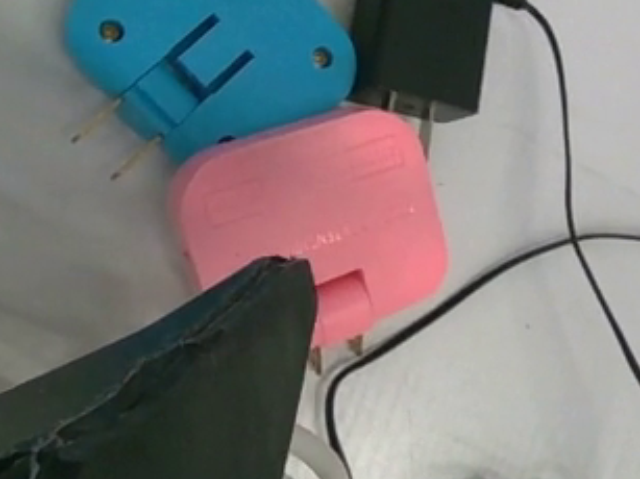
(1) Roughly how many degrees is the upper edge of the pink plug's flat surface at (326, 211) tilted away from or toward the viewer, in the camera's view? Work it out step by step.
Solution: Normal (right, down, forward): [0.21, -0.01, -0.98]
Result: Away by 2 degrees
